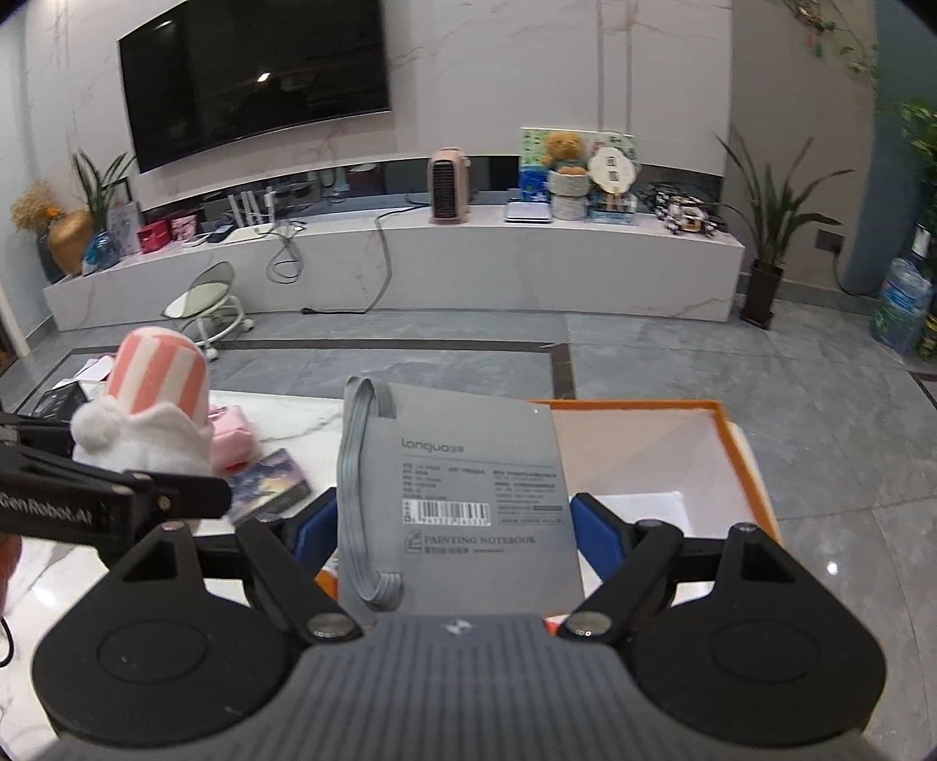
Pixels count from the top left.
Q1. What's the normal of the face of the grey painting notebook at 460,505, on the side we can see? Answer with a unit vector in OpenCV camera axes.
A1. x=0.39, y=-0.54, z=-0.75

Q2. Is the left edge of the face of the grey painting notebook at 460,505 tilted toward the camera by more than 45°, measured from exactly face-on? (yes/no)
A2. no

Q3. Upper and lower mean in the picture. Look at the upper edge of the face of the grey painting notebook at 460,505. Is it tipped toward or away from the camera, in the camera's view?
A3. away

